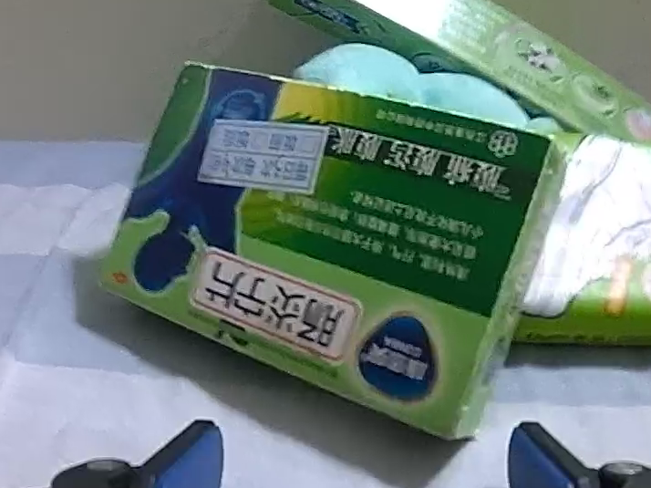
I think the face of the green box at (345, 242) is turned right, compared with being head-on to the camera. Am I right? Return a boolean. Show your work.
Normal (right, down, forward): x=-0.37, y=-0.17, z=-0.92
Result: false
